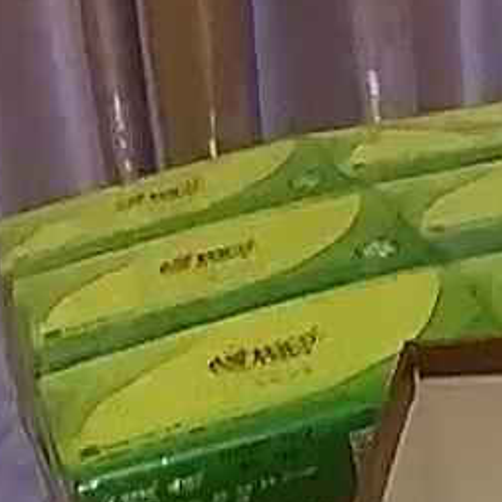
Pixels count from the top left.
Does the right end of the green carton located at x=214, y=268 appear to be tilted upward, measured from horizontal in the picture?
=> yes
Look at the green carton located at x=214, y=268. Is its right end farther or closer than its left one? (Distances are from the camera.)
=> farther
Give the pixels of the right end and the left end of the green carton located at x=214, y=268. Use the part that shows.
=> x=417, y=213 and x=13, y=335
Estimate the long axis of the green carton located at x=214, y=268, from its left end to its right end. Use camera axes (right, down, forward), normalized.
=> (0.94, -0.24, 0.25)
